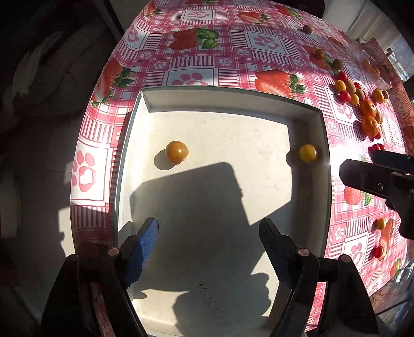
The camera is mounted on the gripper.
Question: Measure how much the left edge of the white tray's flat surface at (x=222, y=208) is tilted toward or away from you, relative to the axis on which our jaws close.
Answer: away by 2°

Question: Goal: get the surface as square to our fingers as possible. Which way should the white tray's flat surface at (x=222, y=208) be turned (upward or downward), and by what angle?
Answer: turn it down by 24°

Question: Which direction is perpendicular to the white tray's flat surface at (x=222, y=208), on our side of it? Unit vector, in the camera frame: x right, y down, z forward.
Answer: [-0.03, -0.19, -0.98]

